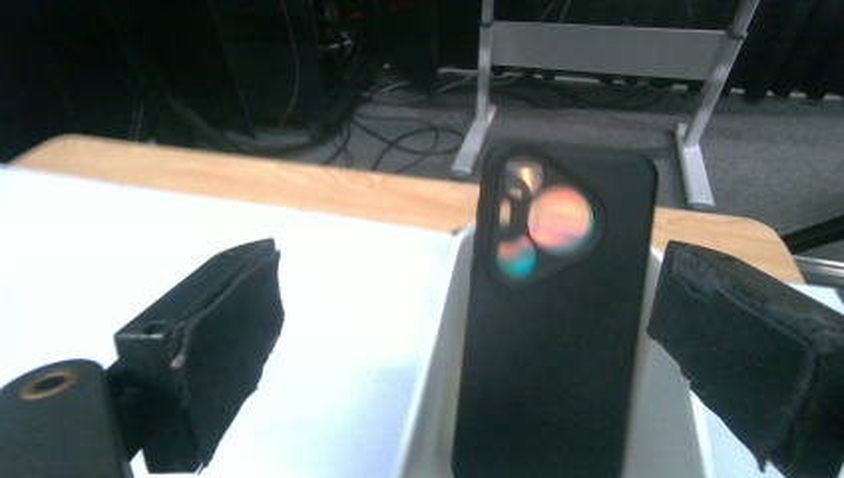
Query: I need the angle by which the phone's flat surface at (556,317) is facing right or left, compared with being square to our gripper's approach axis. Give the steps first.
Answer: Normal (right, down, forward): [-0.11, -0.01, -0.99]
Fingers: [-0.01, -0.31, 0.95]
Result: 7 deg left
